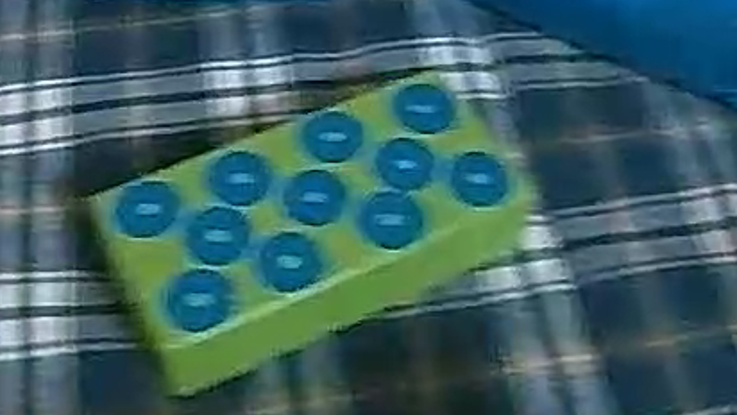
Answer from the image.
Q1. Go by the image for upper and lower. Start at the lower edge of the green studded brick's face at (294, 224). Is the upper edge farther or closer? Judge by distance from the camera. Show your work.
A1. Normal (right, down, forward): (0.08, -0.57, -0.82)
Result: Farther.

